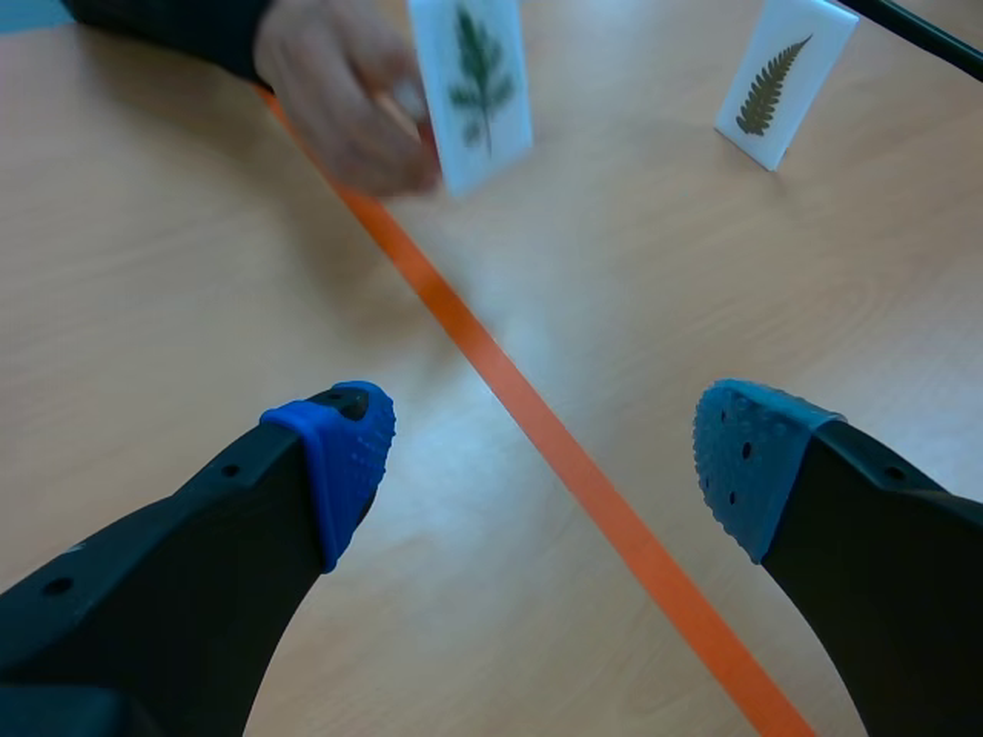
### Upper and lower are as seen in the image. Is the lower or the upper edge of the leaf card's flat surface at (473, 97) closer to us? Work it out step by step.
Normal (right, down, forward): x=0.70, y=0.47, z=-0.54
Result: Upper

